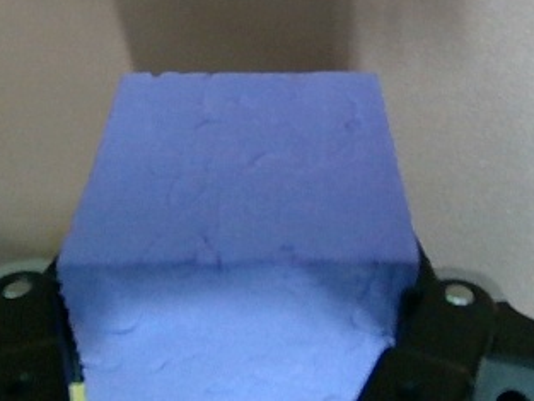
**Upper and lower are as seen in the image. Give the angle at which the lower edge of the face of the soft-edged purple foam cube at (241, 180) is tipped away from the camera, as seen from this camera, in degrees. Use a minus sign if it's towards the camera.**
-47

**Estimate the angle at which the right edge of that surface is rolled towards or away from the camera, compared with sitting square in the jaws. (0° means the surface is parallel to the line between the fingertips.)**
6° away

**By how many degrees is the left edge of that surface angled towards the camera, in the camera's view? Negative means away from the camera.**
4

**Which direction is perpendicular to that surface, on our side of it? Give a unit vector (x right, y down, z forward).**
x=0.07, y=-0.71, z=-0.70

